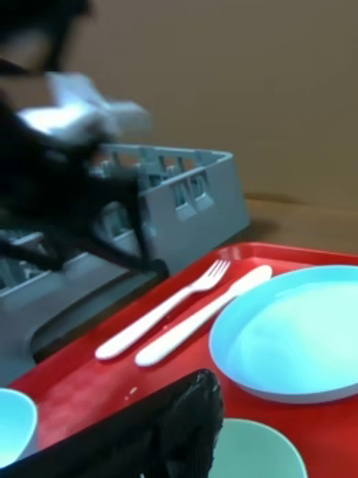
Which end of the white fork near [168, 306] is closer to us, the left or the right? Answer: left
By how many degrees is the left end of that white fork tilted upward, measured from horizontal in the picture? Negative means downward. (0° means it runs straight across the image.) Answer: -36
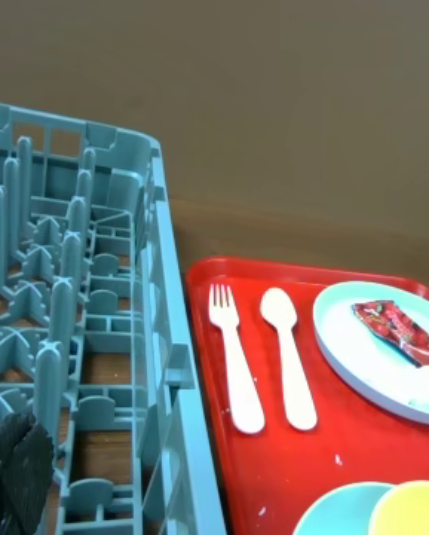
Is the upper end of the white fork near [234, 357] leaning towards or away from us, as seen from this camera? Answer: away
